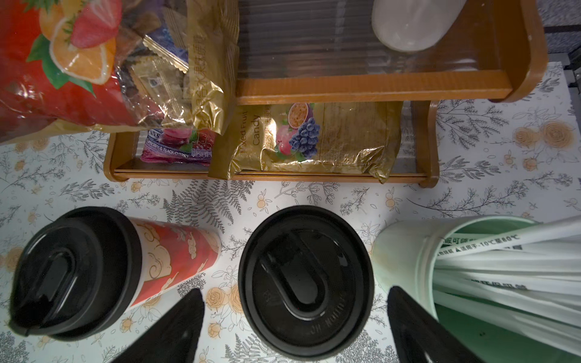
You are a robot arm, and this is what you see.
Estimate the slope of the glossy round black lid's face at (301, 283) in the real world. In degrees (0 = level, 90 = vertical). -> 3°
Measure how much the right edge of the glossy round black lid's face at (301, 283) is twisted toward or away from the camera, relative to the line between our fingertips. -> toward the camera by 3°
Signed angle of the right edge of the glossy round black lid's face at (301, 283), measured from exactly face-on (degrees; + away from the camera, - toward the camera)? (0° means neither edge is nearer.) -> -1
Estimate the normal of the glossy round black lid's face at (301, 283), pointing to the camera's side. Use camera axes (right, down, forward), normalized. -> x=-0.07, y=-0.20, z=-0.98
